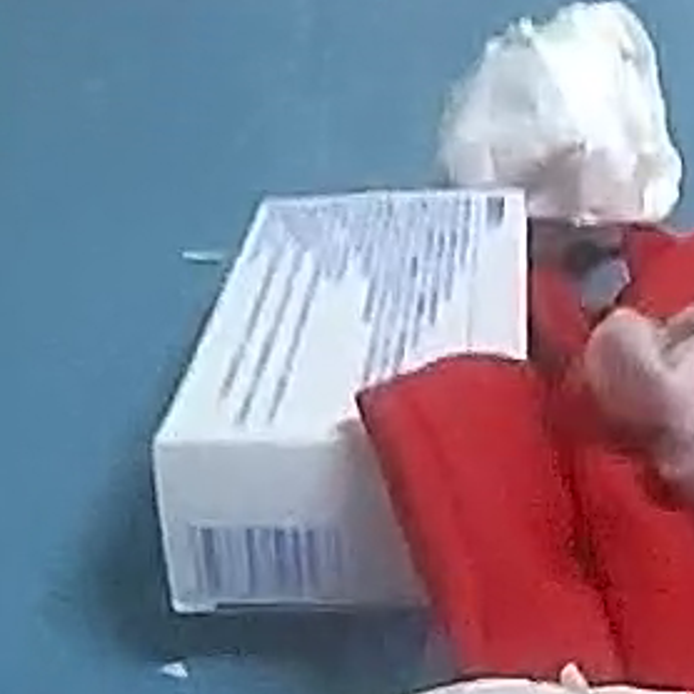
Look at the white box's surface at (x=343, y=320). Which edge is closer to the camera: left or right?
right
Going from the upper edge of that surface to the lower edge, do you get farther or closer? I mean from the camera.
closer
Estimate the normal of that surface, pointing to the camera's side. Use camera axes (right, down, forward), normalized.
[-0.11, -0.89, -0.44]
